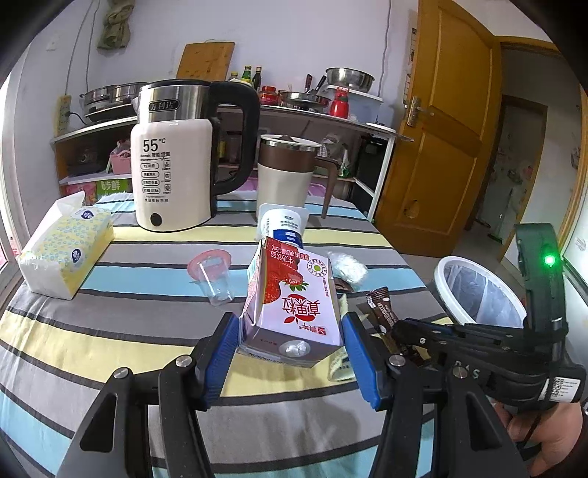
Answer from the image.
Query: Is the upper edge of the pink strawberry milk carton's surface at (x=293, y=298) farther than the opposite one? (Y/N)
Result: Y
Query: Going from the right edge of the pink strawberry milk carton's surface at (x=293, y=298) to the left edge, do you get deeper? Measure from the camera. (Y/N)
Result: N
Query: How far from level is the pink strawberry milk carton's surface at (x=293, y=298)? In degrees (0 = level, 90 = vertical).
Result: 15°
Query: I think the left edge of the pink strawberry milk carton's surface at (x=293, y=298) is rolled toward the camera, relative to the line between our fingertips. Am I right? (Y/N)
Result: Y
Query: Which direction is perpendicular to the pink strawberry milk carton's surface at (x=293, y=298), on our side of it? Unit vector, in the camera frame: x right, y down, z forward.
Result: (0.41, -0.77, -0.49)
